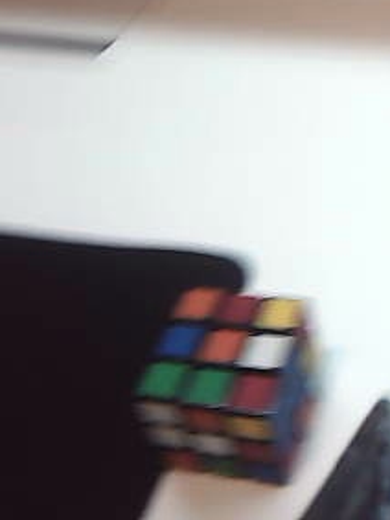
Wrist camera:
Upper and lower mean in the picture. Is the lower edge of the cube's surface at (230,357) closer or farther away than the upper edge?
Closer
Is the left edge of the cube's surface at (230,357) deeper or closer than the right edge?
Deeper
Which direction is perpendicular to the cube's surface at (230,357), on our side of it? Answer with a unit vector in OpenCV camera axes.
[-0.23, -0.64, -0.73]
